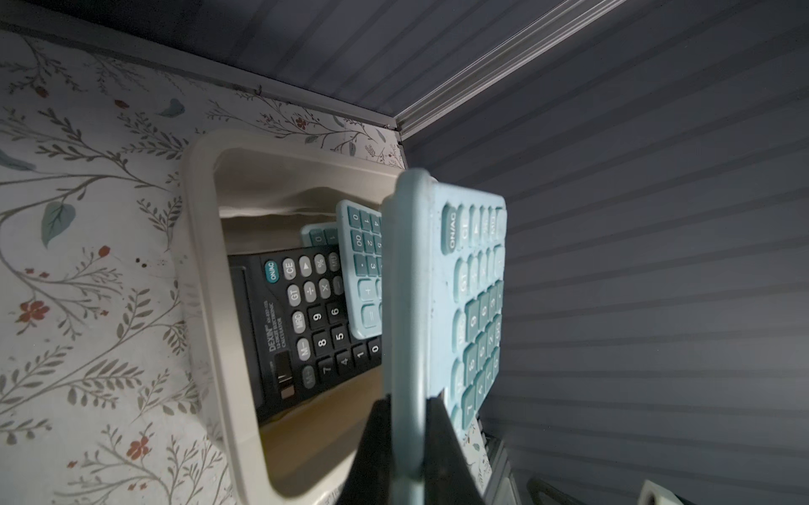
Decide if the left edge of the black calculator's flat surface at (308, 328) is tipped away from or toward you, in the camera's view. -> toward
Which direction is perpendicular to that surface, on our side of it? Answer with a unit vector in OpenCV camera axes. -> [0.63, -0.18, -0.76]
